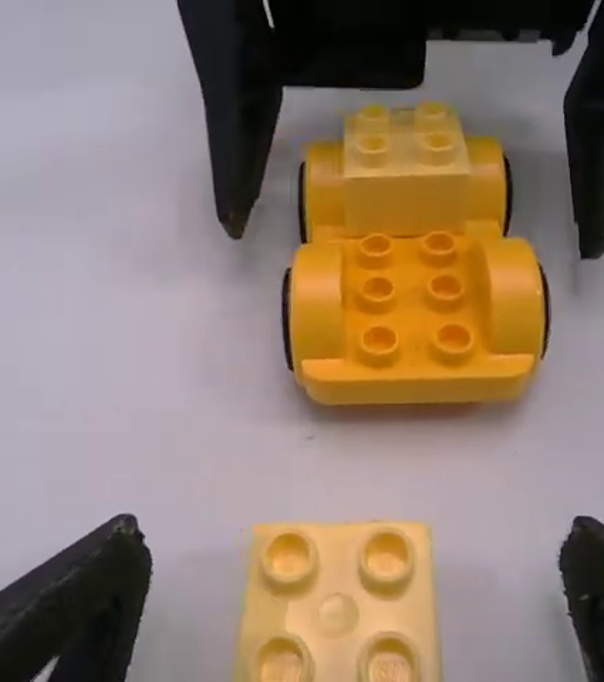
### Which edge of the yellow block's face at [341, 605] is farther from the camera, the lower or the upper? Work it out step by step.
Normal (right, down, forward): (-0.10, -0.68, -0.73)
Result: The upper edge.

